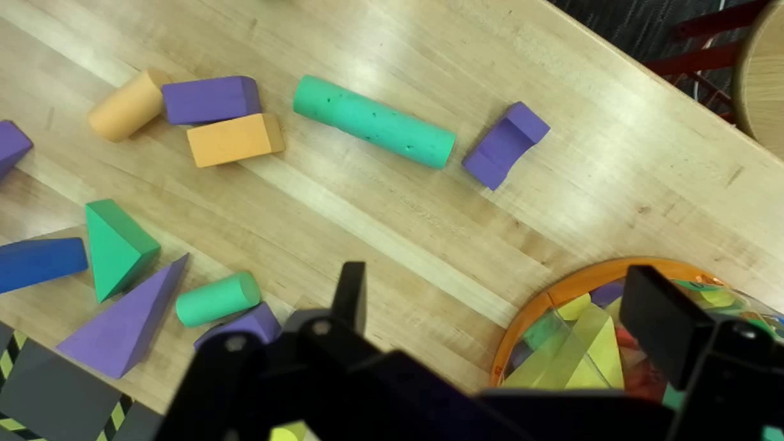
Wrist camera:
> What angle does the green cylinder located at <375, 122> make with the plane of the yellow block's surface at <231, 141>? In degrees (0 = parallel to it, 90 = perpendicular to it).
4°.
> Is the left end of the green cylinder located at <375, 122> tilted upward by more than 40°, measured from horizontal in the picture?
Nope.
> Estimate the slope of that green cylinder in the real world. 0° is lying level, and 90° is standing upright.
3°.
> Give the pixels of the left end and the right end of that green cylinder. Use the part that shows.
<297, 88> and <449, 155>
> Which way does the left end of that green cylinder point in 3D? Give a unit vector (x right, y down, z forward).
[-0.91, -0.40, 0.06]
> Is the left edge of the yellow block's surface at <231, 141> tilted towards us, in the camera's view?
Nope.
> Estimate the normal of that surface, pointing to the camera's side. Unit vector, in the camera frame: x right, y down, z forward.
[-0.09, 0.24, -0.97]
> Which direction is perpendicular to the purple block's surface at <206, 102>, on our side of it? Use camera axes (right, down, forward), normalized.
[-0.06, 0.15, -0.99]
